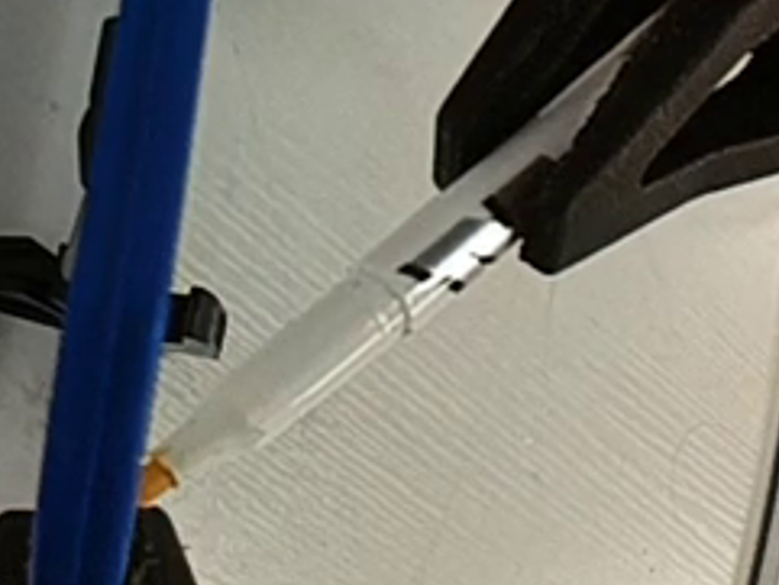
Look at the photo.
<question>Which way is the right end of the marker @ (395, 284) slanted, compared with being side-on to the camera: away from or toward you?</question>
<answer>Away.</answer>
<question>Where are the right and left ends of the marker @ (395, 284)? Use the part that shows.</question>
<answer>(630, 48) and (144, 502)</answer>
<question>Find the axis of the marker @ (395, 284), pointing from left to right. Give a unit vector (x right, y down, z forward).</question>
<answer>[0.66, -0.62, 0.43]</answer>
